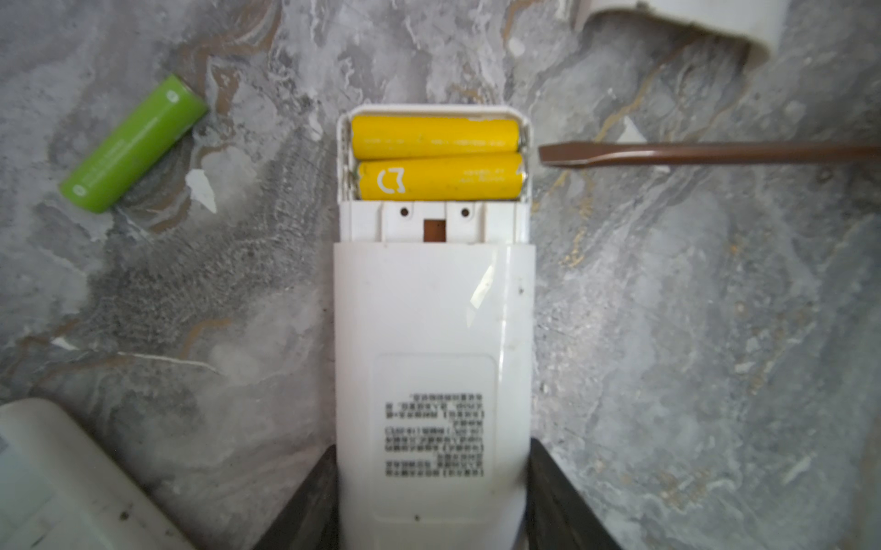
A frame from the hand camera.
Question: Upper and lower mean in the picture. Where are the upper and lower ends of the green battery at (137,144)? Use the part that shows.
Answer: (191,89) and (77,205)

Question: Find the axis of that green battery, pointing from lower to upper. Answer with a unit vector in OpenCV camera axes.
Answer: x=0.76, y=-0.65, z=-0.01

